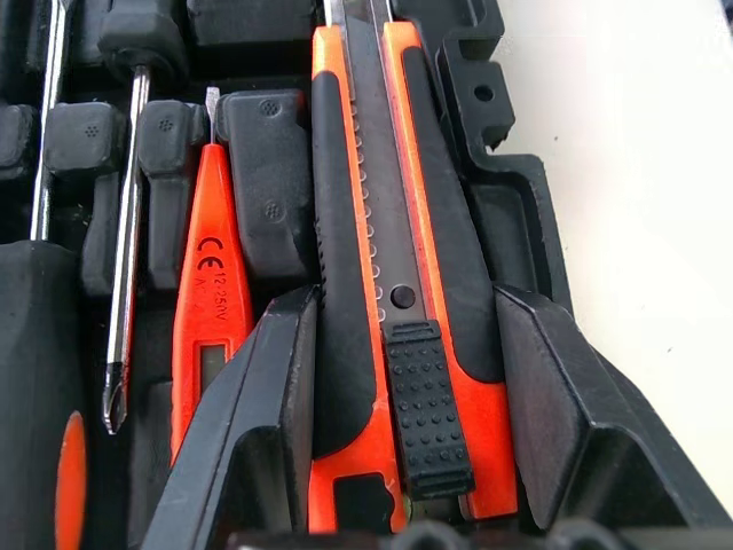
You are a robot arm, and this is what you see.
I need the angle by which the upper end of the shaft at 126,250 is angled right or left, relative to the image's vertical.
4 degrees right.
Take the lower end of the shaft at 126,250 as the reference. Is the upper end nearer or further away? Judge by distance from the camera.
Further away.
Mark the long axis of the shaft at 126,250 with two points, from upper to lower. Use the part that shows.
140,66 and 114,433
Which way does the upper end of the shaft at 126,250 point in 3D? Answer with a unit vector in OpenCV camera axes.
[-0.08, -0.96, 0.28]
